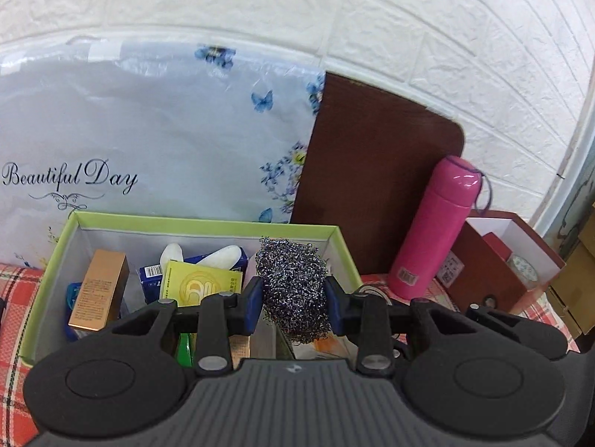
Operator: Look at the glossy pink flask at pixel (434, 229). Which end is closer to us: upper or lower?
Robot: The upper end.
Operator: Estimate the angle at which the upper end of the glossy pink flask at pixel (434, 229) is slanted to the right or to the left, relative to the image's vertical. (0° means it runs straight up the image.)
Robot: 25 degrees to the right.
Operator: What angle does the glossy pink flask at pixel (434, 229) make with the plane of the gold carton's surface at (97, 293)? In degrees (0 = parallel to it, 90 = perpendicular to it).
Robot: 83 degrees.
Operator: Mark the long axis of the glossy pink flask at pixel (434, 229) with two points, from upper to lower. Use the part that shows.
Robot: (463, 159) and (399, 297)
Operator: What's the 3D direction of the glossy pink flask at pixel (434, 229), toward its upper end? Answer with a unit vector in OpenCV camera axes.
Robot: x=0.18, y=-0.84, z=-0.52
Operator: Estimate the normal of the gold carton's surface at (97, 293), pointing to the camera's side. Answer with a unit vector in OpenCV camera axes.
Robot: x=0.25, y=-0.77, z=-0.58
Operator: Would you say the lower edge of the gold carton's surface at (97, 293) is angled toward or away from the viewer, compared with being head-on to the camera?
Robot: Toward the viewer.
